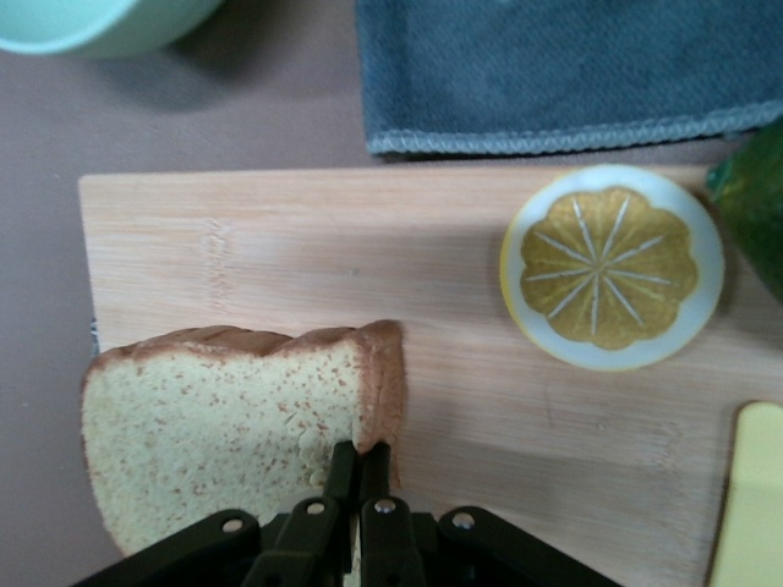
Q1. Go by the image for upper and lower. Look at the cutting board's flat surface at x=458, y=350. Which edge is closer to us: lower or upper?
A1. the upper edge

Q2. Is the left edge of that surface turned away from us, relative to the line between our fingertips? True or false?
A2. true

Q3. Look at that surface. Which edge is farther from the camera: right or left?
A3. the left edge

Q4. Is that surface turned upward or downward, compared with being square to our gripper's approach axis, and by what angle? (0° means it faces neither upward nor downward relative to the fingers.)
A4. 4 deg downward

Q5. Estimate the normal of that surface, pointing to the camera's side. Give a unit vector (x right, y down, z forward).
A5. x=-0.33, y=0.18, z=-0.92

